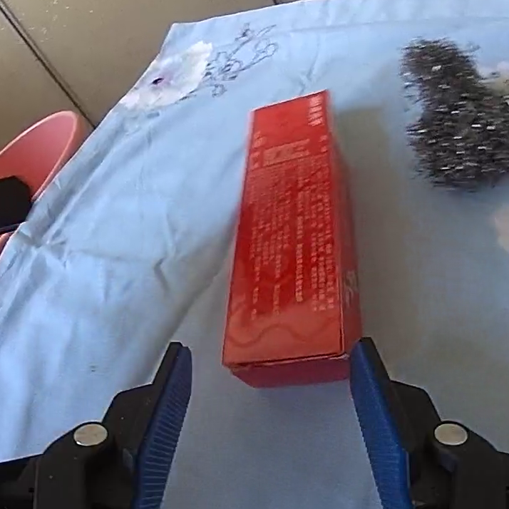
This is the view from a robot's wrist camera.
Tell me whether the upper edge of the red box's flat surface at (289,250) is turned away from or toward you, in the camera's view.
away
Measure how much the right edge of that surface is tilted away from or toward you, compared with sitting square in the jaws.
22° toward
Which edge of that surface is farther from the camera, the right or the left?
left
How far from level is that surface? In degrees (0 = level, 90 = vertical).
2°
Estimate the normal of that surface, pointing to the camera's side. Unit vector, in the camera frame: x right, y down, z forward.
(-0.39, -0.55, -0.74)
